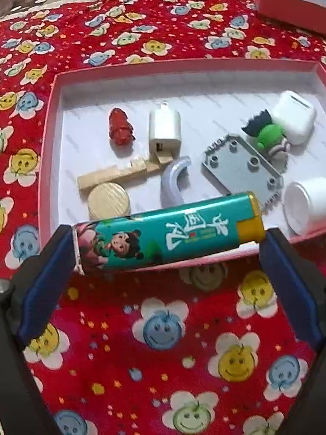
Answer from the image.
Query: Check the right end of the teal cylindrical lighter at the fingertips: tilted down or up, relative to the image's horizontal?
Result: up
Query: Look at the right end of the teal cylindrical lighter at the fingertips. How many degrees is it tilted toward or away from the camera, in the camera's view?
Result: away from the camera by 3°
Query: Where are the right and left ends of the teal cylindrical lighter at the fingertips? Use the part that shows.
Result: (261, 212) and (76, 254)
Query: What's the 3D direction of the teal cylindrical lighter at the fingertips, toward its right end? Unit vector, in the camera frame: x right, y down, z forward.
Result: (0.98, -0.22, 0.04)
